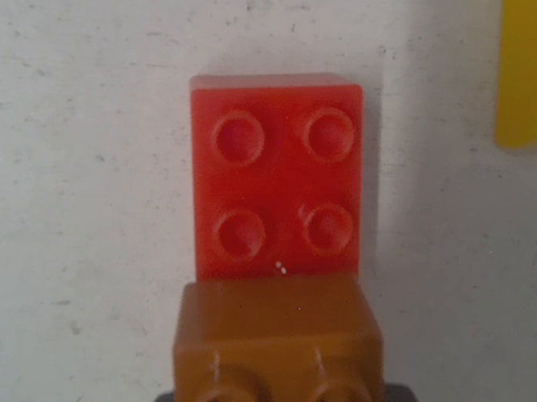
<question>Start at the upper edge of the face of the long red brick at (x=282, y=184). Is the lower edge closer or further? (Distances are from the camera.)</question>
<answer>further</answer>
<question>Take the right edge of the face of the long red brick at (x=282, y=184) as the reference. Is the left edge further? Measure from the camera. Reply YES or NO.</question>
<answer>NO</answer>
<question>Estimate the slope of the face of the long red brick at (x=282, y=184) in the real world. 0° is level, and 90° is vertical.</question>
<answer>6°</answer>
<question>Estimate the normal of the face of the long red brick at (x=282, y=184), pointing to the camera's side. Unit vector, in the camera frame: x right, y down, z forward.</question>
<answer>x=0.16, y=0.25, z=-0.95</answer>
